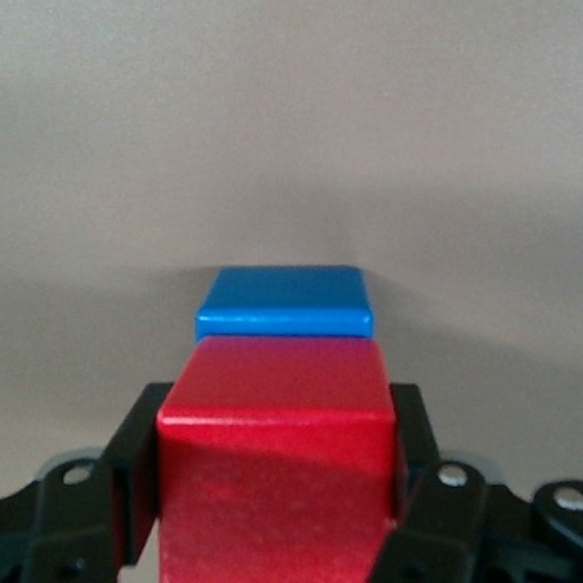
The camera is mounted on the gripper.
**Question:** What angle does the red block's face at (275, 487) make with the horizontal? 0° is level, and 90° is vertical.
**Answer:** 3 degrees

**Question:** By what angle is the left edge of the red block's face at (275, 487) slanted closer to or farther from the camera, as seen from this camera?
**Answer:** 3 degrees farther

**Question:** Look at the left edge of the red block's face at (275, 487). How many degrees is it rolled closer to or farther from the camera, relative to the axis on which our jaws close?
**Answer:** 1 degree closer

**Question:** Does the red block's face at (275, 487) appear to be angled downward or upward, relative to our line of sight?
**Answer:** Down

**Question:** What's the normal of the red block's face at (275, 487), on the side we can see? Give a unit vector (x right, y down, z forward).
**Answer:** (-0.02, 0.25, -0.97)

